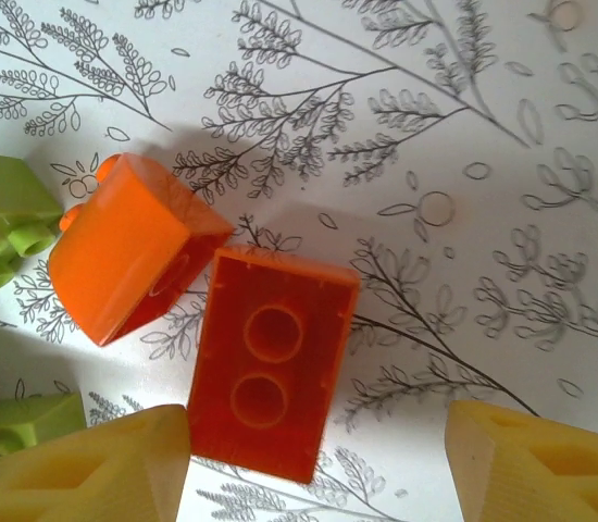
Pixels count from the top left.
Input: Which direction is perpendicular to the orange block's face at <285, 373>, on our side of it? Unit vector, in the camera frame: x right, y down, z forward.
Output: x=-0.10, y=0.11, z=-0.99
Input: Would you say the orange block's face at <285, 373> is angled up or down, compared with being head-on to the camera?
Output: Down
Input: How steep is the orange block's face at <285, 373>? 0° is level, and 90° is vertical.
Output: 1 deg
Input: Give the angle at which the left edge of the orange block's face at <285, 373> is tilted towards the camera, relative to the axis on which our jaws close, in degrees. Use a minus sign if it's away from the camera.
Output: -4
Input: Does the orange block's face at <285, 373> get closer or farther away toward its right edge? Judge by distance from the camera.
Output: Closer
